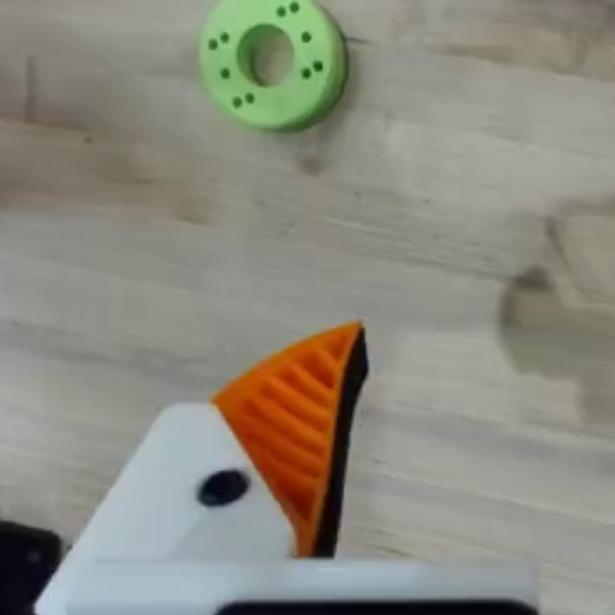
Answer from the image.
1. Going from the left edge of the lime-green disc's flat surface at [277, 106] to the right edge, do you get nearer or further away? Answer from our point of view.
nearer
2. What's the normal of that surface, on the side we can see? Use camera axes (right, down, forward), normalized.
x=-0.41, y=0.12, z=-0.91
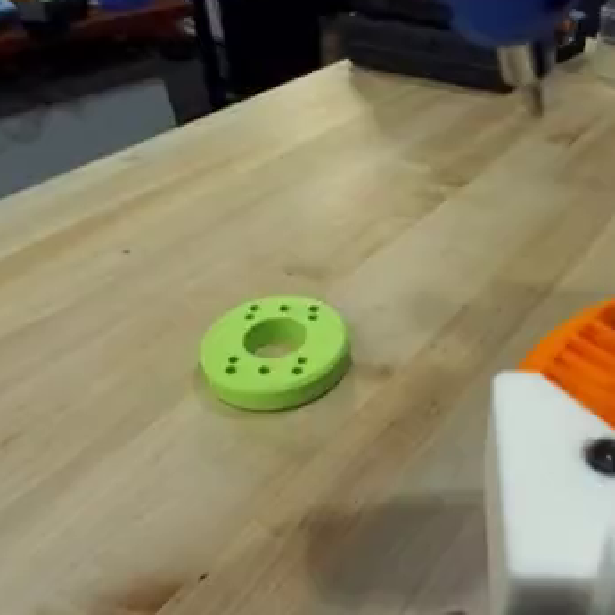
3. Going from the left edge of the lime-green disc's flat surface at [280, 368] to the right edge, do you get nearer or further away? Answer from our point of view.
nearer
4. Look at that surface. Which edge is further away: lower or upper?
the upper edge
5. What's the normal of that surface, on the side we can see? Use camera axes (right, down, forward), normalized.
x=-0.12, y=-0.78, z=-0.62
